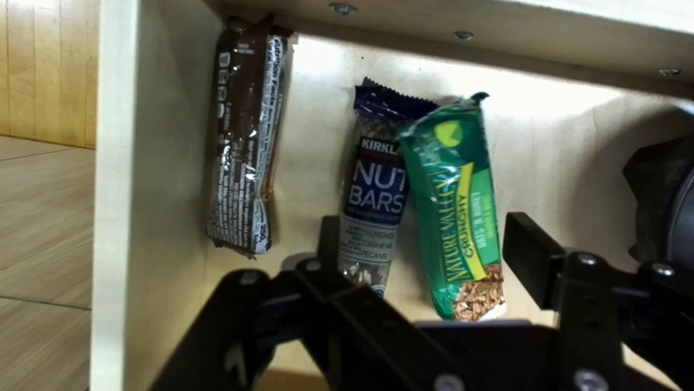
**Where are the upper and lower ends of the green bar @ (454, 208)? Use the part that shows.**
(436, 100) and (472, 321)

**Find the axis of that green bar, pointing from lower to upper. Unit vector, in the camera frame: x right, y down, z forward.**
(-0.21, -0.95, -0.22)

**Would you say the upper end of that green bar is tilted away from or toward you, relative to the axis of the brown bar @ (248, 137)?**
toward

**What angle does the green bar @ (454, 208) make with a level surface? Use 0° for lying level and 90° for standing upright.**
1°

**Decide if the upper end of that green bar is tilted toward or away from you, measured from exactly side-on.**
toward

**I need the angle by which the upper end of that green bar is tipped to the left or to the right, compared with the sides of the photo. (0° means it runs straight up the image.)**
left by 9°

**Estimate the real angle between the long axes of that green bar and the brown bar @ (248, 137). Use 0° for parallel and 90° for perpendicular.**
24°

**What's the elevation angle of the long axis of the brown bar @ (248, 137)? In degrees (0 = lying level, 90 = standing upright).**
6°

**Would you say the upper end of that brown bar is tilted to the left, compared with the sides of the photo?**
nope

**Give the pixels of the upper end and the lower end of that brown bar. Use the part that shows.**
(268, 14) and (230, 253)

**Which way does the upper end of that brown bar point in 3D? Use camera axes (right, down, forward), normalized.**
(0.19, -0.98, -0.11)

